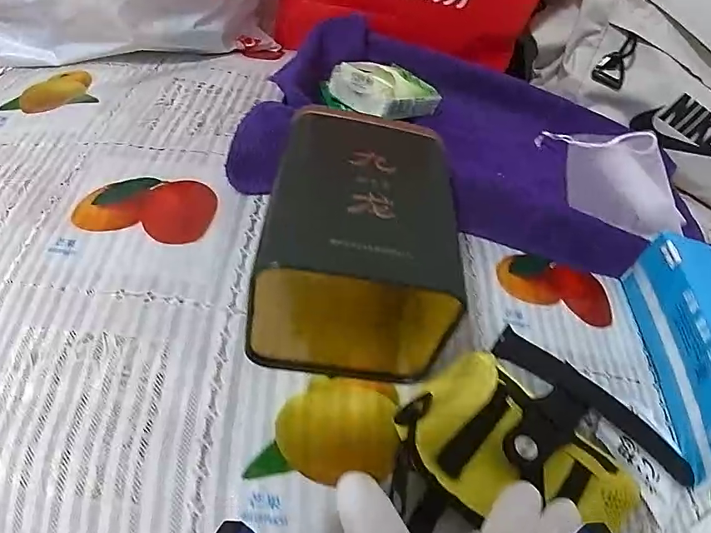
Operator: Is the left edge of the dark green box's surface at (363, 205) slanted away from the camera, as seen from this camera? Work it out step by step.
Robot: Normal (right, down, forward): (0.20, -0.68, -0.70)
Result: no
